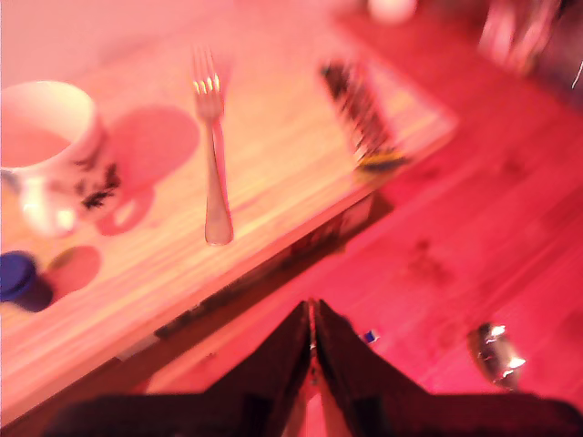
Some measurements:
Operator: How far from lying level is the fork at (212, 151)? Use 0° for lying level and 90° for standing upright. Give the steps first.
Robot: Ends: lower (219, 244); upper (205, 49)
Axis, upper to lower (right, down, forward): [0.15, 0.84, -0.52]
Up: [-0.03, -0.51, -0.86]
Result: 0°
